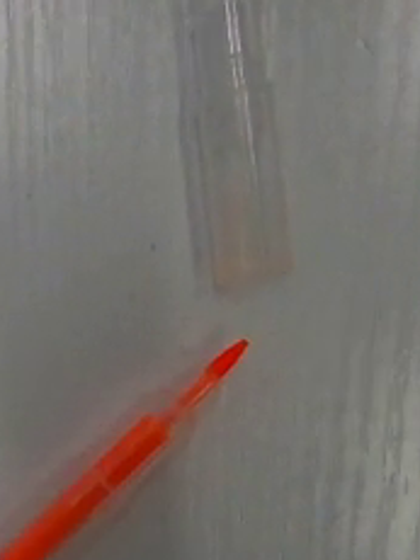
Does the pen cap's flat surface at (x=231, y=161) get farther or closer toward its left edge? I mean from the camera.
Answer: Closer.
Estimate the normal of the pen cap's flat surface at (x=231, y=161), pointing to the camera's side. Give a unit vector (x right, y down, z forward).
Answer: x=0.15, y=0.02, z=-0.99
